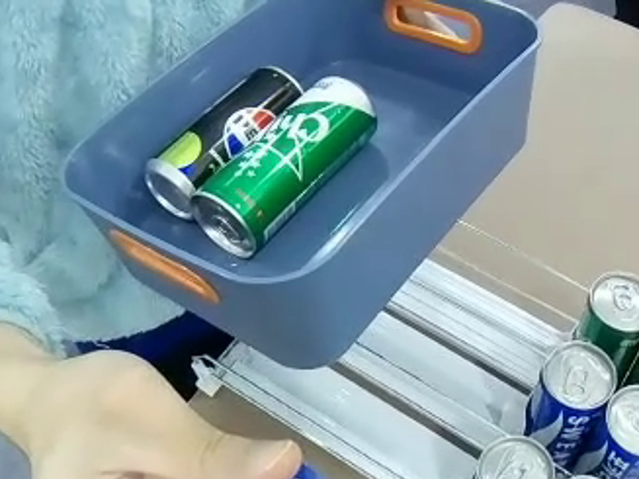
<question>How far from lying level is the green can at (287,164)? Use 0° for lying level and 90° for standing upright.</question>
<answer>1°</answer>
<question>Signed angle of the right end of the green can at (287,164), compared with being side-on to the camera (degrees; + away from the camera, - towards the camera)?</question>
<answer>29</answer>
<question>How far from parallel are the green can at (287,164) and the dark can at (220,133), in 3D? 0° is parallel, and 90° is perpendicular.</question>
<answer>1°</answer>
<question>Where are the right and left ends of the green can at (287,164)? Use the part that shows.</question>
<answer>(364,91) and (211,239)</answer>
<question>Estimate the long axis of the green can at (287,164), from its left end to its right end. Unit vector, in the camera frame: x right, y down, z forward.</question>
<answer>[0.61, -0.67, 0.43]</answer>
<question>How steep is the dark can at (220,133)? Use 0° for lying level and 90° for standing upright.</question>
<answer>2°</answer>
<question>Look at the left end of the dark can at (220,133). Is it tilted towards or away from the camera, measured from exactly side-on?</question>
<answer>towards</answer>
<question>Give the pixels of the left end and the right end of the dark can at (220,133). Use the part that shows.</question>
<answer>(153,196) and (289,73)</answer>
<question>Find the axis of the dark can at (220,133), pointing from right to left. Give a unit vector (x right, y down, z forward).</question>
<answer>[-0.60, 0.66, -0.46]</answer>
